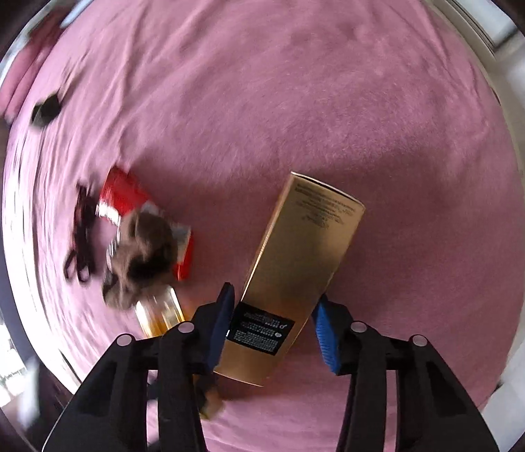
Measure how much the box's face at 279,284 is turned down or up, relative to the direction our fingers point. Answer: up by 5 degrees
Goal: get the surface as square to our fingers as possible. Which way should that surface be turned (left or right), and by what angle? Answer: turn it right by 3 degrees
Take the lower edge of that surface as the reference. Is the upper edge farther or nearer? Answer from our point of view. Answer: nearer
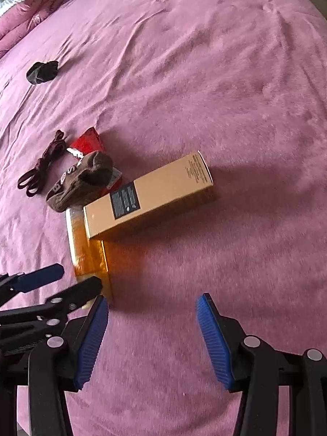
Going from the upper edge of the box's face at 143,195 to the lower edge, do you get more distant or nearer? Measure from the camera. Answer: nearer
